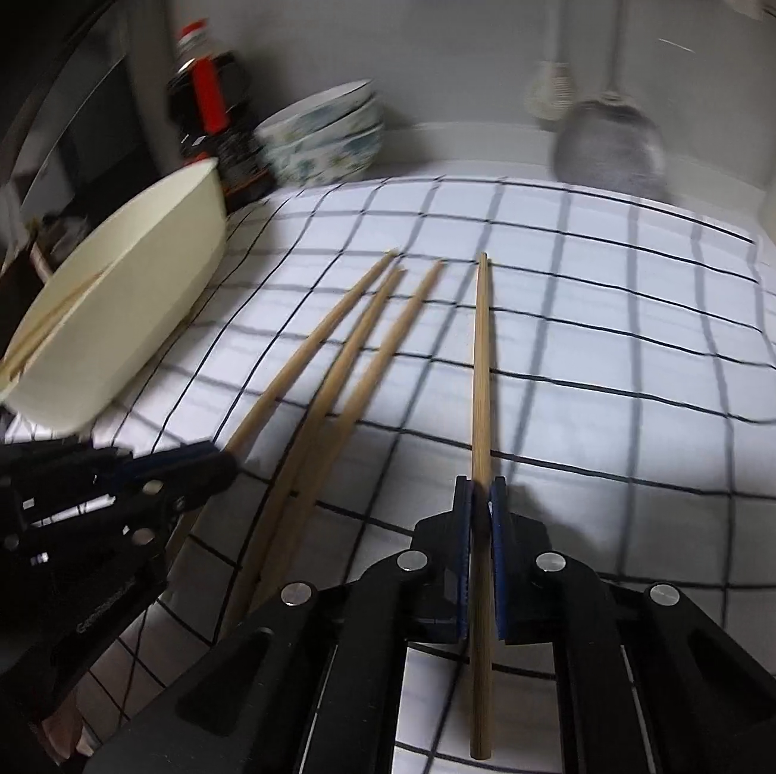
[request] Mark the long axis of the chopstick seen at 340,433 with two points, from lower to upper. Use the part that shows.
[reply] 258,611 and 443,263
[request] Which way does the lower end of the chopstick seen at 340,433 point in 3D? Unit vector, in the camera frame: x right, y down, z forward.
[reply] [-0.43, 0.78, -0.45]
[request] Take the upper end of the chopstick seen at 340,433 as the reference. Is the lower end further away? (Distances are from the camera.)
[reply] No
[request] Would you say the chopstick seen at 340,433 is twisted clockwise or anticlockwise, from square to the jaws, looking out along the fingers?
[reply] Clockwise
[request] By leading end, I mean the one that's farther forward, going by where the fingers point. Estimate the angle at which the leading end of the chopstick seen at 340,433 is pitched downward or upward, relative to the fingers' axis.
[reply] 43° up
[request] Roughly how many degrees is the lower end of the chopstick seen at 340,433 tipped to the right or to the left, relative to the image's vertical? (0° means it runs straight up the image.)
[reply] 28° left
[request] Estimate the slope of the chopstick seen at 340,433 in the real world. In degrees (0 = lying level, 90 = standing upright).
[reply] 0°
